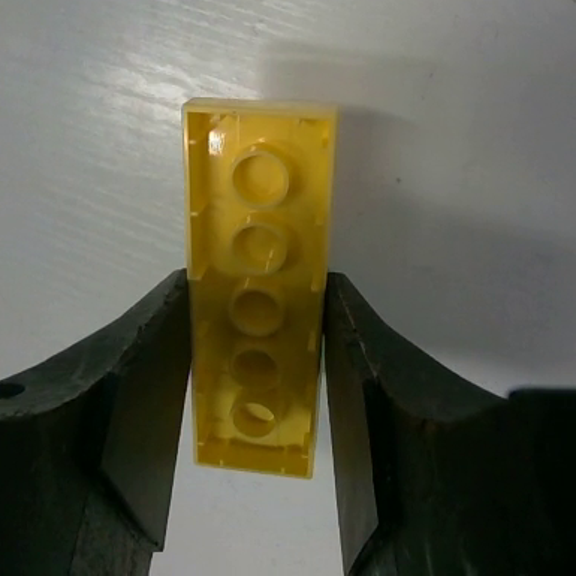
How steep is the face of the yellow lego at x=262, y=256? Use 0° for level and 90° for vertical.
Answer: 4 deg
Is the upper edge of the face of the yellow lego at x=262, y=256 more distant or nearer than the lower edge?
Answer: nearer
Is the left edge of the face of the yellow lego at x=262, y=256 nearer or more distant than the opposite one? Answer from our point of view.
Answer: more distant
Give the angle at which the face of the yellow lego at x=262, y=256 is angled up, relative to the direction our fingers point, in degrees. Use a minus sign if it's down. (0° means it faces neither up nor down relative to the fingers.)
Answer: 32
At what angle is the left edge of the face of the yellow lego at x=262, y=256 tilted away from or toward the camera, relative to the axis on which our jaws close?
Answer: 8 deg away from the camera
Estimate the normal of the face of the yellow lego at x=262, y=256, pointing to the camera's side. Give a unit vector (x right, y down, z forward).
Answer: [-0.15, 0.42, -0.89]
